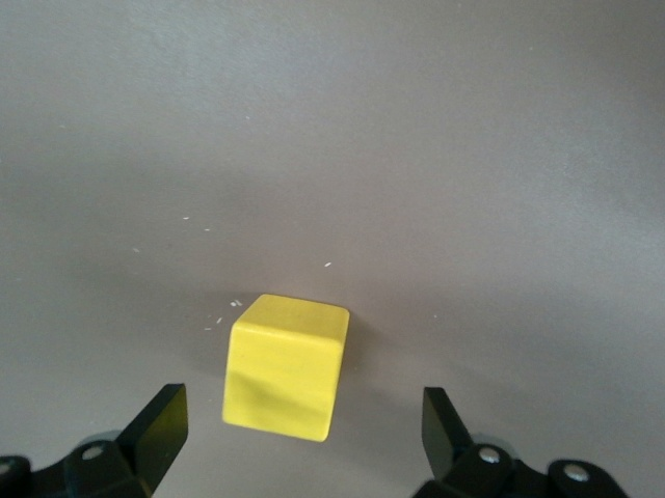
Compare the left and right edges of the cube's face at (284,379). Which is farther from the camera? Left
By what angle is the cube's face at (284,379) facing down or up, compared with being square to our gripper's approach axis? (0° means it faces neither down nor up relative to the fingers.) 2° down
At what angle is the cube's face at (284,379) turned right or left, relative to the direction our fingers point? 5° left
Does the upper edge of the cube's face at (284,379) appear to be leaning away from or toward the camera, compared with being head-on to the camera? Toward
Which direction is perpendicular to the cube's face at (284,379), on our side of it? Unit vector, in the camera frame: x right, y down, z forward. x=-0.08, y=0.15, z=-0.99
